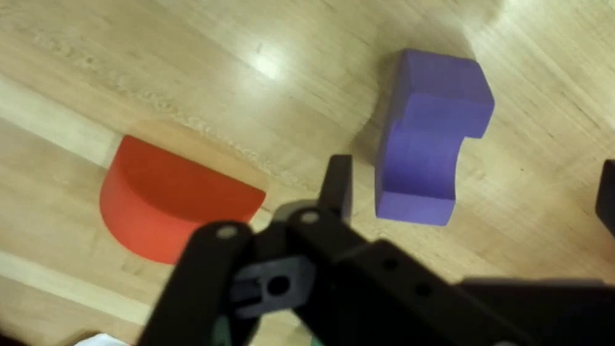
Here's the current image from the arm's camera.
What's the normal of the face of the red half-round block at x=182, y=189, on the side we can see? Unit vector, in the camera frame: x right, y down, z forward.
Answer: [0.45, -0.64, -0.62]
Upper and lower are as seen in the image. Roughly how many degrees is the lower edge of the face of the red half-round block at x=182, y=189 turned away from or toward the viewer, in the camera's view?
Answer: toward by 40°
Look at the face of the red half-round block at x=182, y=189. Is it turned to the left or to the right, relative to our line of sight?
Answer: right
